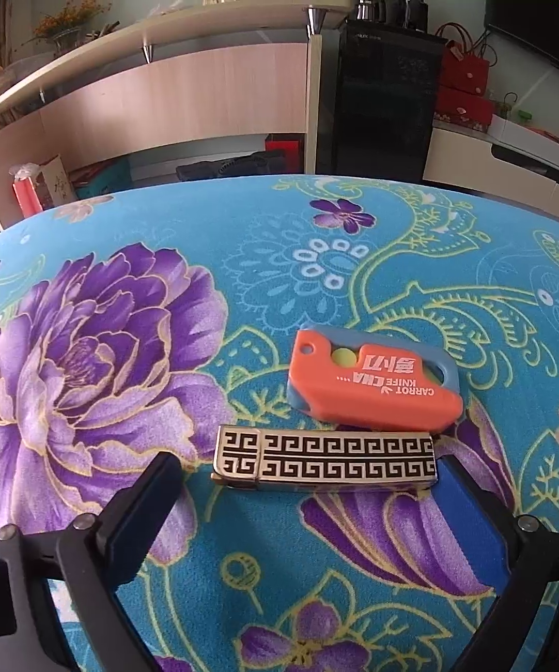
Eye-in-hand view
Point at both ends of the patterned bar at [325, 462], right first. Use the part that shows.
[437, 458] and [213, 457]
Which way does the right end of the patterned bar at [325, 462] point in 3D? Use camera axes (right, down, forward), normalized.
x=1.00, y=0.04, z=-0.02
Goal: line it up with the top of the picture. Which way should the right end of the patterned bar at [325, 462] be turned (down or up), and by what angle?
0°.
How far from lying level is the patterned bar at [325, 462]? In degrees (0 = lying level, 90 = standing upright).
3°.
